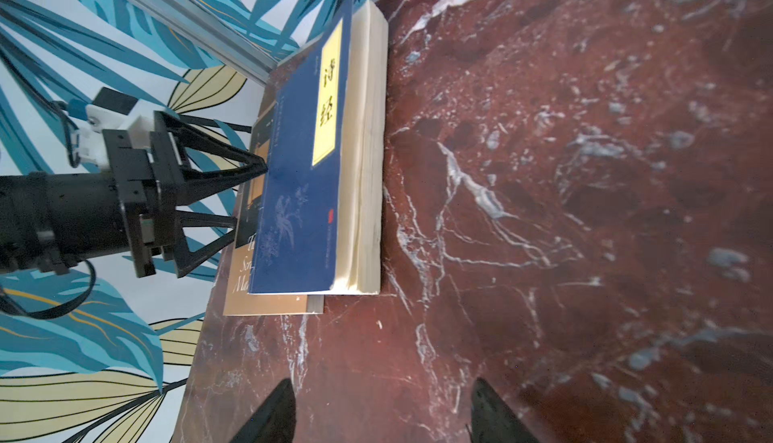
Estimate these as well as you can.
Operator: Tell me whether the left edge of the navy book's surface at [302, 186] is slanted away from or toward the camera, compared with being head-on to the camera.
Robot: Away.
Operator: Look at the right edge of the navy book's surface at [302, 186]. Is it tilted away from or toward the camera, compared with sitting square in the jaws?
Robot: Toward.
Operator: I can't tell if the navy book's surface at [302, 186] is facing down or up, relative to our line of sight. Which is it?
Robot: Up.
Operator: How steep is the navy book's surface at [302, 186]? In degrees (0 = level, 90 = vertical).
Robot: 4 degrees.
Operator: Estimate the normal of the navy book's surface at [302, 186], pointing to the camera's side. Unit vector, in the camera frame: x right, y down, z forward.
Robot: [-0.70, -0.23, -0.67]
